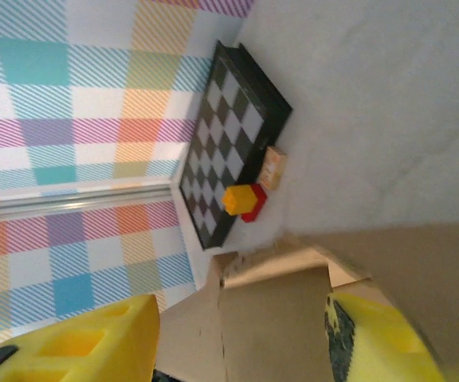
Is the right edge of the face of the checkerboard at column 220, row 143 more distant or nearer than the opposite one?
Nearer
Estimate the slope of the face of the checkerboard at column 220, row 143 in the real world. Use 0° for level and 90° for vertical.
1°
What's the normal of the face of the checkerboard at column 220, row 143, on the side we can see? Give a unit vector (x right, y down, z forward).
[-0.88, 0.12, -0.46]
